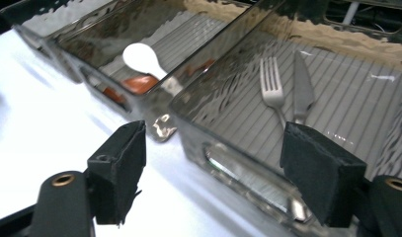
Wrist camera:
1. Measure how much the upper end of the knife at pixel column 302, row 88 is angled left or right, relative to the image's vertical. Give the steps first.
Ends: upper column 300, row 51; lower column 303, row 123
Result: 2 deg left
